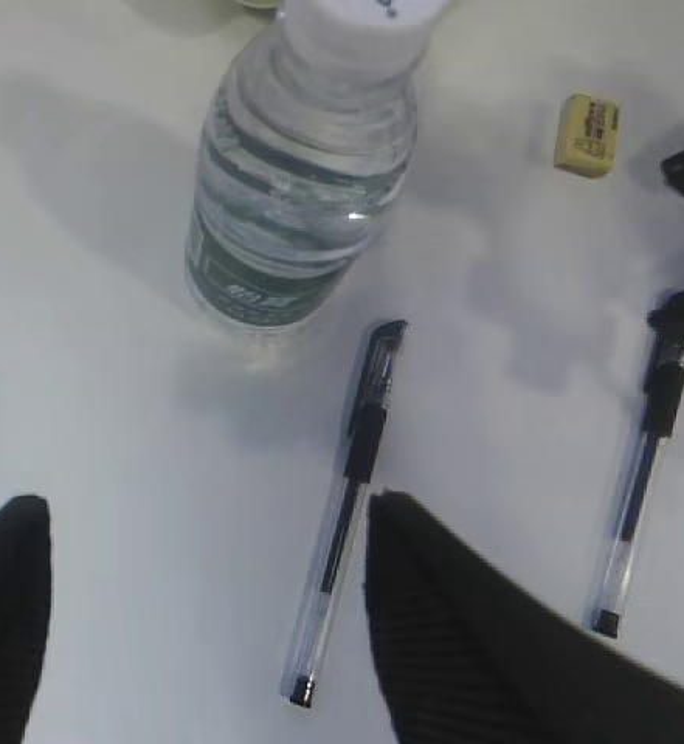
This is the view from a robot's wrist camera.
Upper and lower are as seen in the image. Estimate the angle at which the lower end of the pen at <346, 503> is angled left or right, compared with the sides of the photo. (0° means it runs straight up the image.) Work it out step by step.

Ends: lower <296, 703>; upper <393, 319>
Result: left by 14 deg

